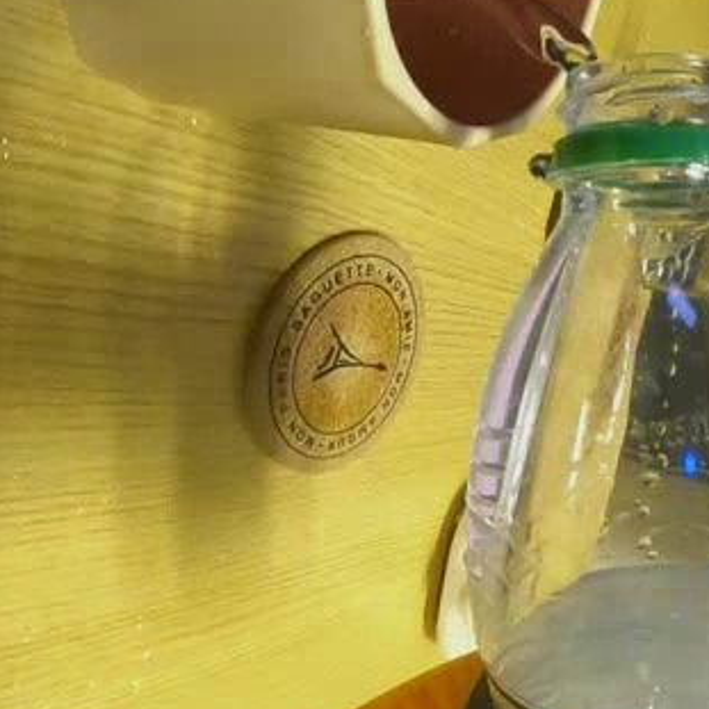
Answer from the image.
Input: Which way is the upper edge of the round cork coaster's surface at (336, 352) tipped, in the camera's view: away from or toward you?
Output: toward
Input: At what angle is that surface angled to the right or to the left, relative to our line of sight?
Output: 49° right
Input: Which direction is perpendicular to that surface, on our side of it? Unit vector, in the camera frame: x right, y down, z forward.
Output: (0.76, 0.19, -0.62)
